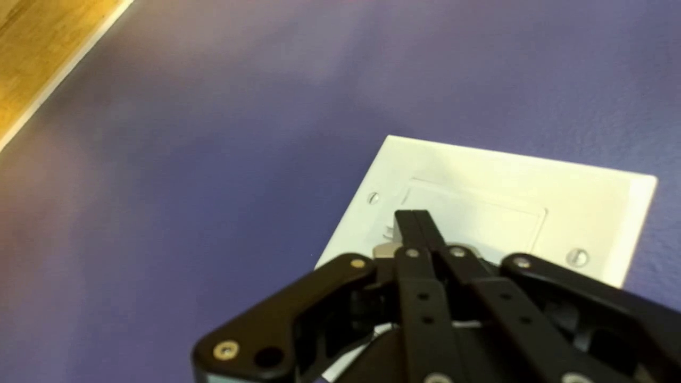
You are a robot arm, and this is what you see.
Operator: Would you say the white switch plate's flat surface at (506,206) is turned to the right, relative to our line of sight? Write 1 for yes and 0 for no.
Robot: 0
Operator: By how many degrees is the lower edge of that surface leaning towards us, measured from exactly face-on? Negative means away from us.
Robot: 28
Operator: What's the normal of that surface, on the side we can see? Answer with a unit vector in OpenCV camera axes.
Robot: [-0.53, -0.48, -0.69]
